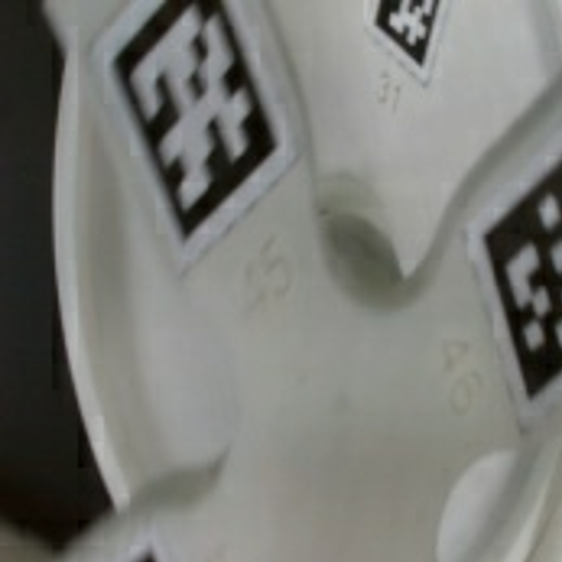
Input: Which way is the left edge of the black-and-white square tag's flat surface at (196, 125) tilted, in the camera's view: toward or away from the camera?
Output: Away from the camera.
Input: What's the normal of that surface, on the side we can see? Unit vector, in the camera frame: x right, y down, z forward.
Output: [-0.14, 0.20, -0.97]
